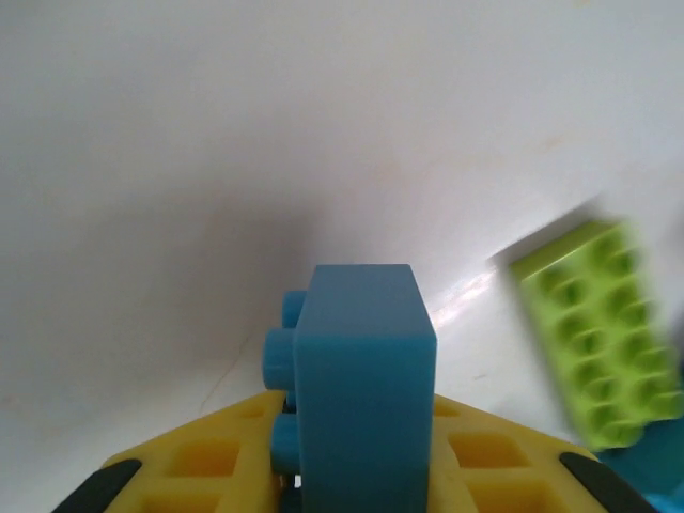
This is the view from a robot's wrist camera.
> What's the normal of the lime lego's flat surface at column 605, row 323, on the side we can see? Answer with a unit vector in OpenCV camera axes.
x=0.14, y=0.22, z=-0.97
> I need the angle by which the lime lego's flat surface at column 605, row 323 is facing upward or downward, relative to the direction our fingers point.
13° up.
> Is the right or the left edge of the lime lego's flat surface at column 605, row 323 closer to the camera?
Left.
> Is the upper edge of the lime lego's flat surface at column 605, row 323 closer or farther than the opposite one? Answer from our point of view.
Closer.
